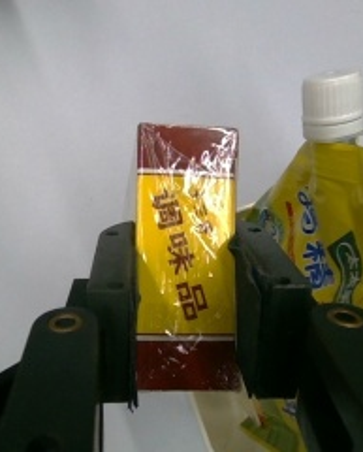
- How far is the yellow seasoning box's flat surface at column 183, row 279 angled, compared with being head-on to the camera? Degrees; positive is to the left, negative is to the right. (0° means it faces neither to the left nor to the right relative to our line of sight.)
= -7
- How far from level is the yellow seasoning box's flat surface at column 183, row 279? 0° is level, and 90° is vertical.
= 8°
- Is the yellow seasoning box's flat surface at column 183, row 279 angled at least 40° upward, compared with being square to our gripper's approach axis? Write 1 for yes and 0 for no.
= 0
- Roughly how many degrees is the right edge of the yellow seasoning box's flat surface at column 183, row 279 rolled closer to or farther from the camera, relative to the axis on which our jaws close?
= farther by 1°
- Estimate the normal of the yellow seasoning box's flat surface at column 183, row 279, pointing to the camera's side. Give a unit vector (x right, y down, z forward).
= [0.12, -0.07, -0.99]
